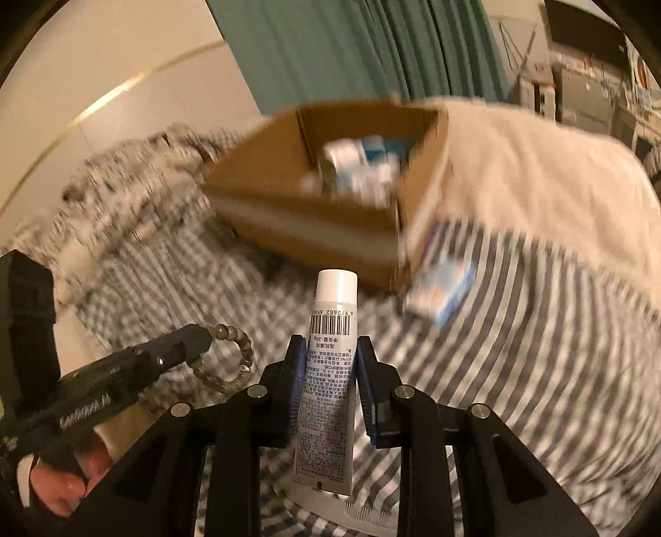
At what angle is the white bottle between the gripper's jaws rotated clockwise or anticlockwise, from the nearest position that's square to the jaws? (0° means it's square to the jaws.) 5° clockwise
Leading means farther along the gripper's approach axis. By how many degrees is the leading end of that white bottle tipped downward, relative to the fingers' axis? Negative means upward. -55
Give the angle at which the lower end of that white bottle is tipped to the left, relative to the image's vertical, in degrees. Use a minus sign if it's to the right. 4
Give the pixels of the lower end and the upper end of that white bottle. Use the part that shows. (321, 494) and (336, 269)
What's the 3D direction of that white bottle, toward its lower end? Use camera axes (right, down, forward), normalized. [-0.07, 0.93, -0.37]
